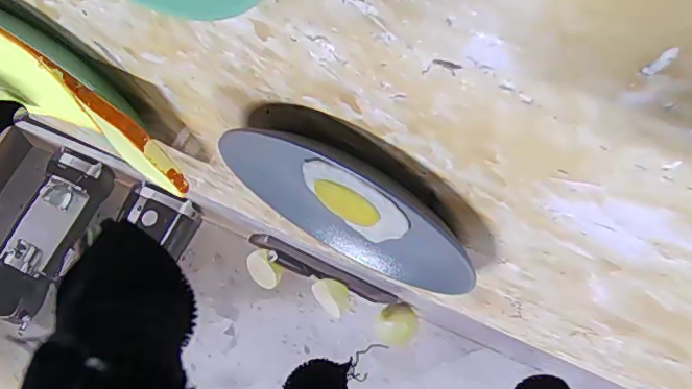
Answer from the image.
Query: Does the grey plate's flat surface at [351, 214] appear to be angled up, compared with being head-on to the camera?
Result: no
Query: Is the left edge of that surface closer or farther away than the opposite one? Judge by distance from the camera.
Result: farther away
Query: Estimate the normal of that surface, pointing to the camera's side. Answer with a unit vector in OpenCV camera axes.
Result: x=-0.45, y=0.81, z=-0.38
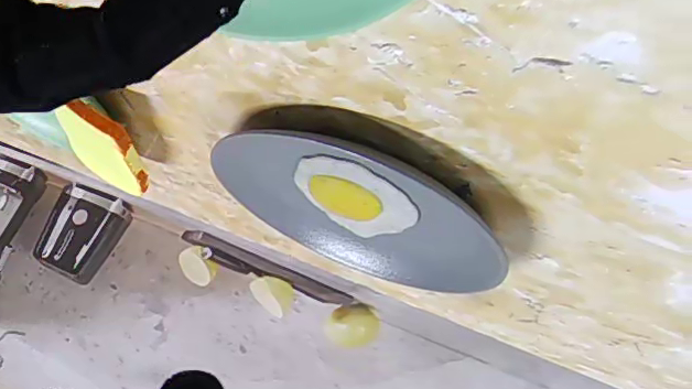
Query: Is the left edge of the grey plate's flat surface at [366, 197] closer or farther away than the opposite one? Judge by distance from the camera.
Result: farther away
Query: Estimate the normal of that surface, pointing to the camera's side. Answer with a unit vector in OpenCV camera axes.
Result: x=-0.41, y=0.81, z=-0.43
